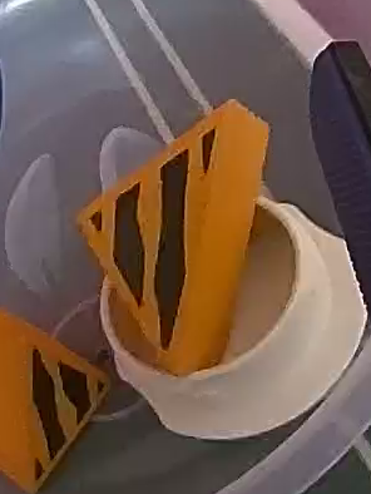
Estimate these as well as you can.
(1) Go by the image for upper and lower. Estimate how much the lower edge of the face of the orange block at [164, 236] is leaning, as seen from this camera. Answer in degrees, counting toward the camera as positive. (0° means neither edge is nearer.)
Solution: 2
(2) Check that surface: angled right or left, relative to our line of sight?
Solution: Left
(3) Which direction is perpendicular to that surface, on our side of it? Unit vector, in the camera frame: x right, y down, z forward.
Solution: [-0.39, -0.02, -0.92]
